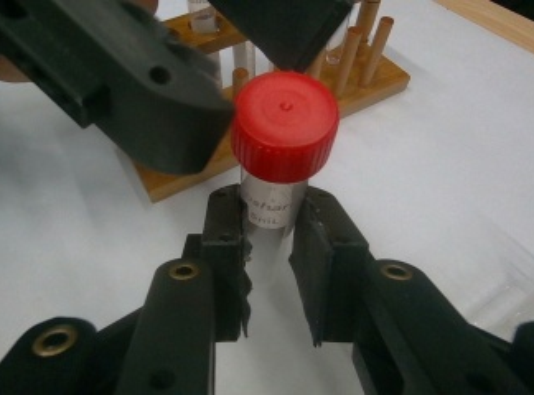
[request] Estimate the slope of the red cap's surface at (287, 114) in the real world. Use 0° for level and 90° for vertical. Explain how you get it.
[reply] Normal (right, down, forward): x=0.08, y=-0.44, z=-0.89
Up: x=0.06, y=-0.58, z=-0.81
Result: 9°.
